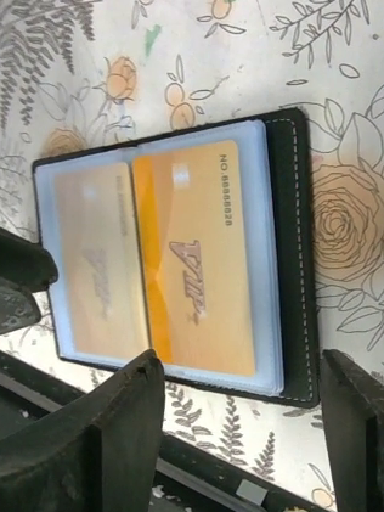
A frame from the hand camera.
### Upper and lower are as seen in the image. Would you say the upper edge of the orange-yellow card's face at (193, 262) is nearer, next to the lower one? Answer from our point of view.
Yes

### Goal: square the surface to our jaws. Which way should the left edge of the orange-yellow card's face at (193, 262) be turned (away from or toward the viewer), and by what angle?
Turn it 36° toward the viewer

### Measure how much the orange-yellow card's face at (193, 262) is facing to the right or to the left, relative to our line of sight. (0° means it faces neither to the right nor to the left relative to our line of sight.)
42° left

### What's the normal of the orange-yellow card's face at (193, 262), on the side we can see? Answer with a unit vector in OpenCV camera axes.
x=-0.67, y=0.13, z=-0.73

